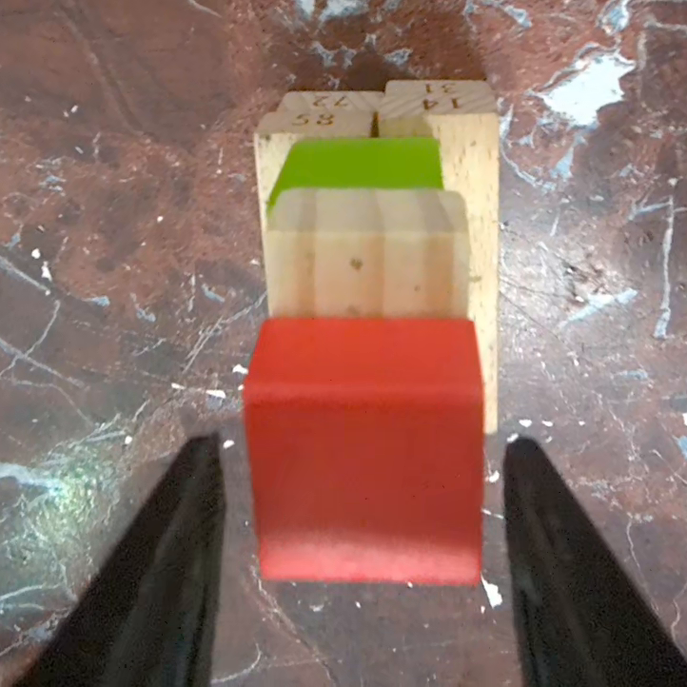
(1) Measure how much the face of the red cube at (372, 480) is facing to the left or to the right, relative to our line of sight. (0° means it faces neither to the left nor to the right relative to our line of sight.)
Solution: 5° left
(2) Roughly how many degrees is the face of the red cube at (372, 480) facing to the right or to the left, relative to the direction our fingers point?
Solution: 4° left
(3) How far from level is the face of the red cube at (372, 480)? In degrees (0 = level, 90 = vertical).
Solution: 4°
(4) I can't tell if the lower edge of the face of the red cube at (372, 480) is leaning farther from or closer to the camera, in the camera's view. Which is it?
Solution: Farther
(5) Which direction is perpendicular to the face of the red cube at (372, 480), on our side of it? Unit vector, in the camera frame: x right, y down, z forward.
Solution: [-0.10, 0.54, -0.83]
